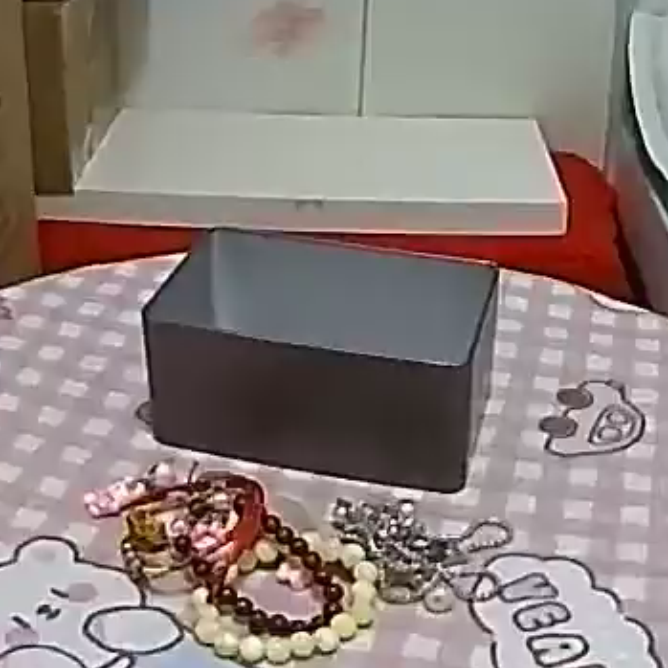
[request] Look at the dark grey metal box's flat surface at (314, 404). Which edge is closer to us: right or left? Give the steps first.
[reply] Normal (right, down, forward): (-0.24, 0.49, -0.84)
Result: right
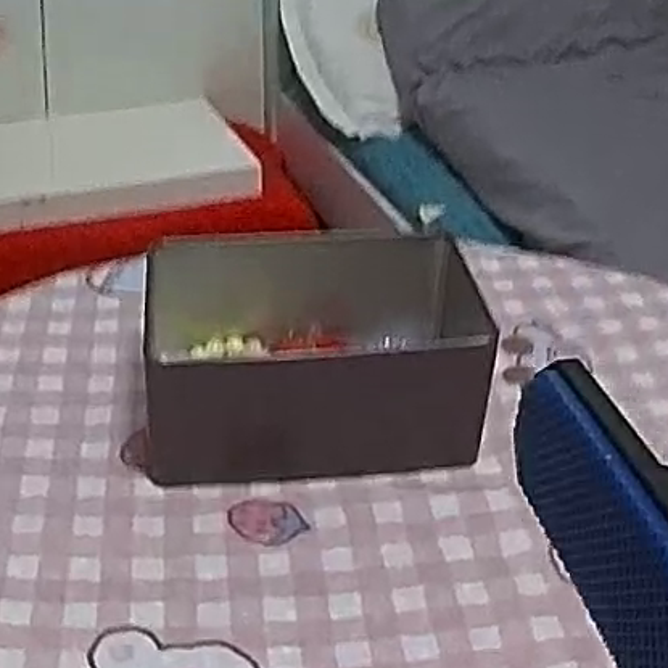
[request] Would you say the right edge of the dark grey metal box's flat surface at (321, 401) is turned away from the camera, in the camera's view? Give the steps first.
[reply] Normal (right, down, forward): (0.15, 0.55, -0.82)
Result: yes
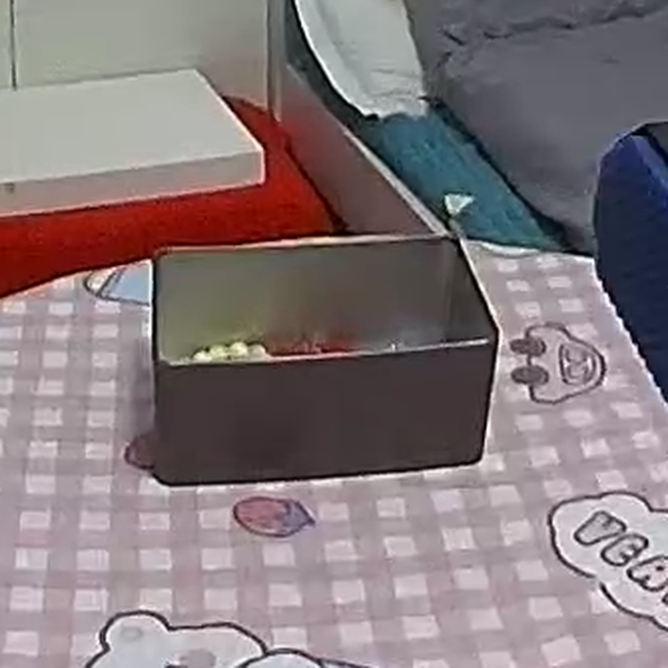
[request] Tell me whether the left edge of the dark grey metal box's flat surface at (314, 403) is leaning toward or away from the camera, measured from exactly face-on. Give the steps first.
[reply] Normal (right, down, forward): (0.15, 0.54, -0.83)
Result: toward
